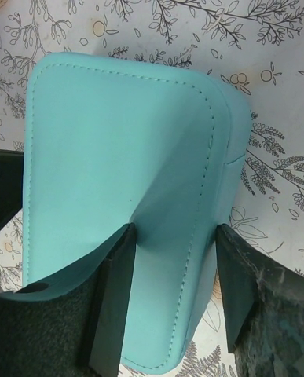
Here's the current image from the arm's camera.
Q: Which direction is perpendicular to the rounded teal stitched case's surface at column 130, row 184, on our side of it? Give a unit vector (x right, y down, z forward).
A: x=-0.45, y=0.22, z=-0.87
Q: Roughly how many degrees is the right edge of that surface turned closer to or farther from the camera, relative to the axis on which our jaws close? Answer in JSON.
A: {"direction": "closer", "degrees": 21}
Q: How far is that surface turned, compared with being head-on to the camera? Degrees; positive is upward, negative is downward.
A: -14
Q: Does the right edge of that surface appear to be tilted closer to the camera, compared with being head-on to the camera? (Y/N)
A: Y
